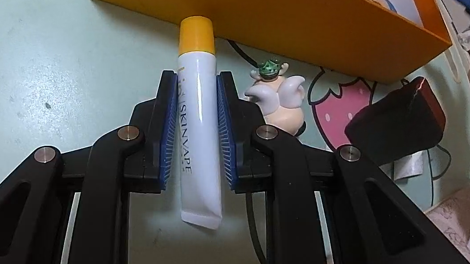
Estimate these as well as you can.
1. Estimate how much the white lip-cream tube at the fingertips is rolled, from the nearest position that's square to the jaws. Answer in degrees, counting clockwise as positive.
-2
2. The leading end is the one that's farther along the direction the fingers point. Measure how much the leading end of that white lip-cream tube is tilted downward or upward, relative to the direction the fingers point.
Up by 46 degrees.
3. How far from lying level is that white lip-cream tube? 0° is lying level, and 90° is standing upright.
7 degrees.
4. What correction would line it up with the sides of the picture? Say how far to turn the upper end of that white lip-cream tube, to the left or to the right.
Turn it right by 2 degrees.
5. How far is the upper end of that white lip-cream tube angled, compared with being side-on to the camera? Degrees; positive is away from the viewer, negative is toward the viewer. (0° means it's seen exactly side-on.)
5
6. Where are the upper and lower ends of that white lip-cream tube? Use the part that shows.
<195, 16> and <201, 230>
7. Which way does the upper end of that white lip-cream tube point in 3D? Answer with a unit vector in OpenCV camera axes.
(-0.07, -1.00, 0.05)
